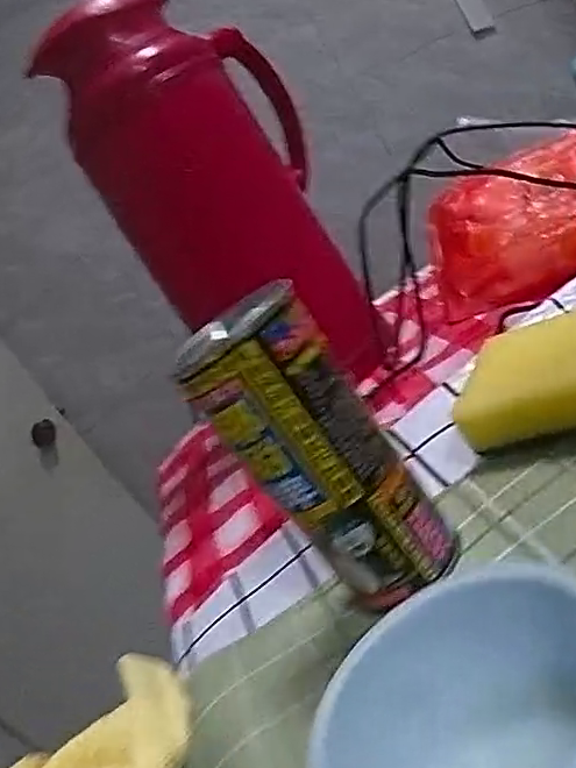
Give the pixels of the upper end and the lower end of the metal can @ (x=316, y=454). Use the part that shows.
(x=214, y=317) and (x=424, y=590)
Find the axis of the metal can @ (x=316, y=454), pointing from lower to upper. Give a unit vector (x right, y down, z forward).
x=-0.59, y=-0.78, z=-0.23
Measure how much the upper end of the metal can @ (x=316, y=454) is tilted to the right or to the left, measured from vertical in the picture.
to the left by 38 degrees
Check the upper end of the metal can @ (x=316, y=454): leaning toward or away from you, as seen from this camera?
toward me
